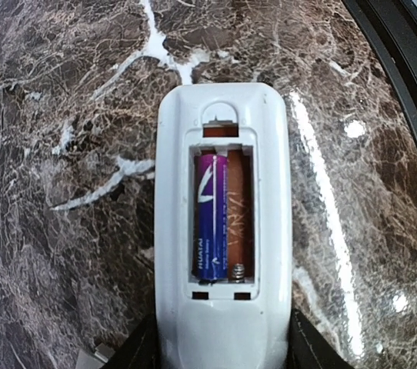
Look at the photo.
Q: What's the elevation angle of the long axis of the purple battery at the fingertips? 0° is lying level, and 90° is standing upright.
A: 0 degrees
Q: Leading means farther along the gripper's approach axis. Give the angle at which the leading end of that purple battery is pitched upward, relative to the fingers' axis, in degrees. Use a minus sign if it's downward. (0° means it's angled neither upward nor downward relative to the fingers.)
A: 56
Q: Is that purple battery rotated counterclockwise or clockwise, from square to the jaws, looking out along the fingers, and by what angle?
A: 0 degrees
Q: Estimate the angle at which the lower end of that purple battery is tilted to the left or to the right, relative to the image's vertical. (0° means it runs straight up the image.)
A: to the right by 1 degree
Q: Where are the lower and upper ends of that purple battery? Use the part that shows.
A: (x=213, y=280) and (x=211, y=154)
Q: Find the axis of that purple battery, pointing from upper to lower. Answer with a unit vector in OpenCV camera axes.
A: x=0.01, y=0.99, z=-0.17
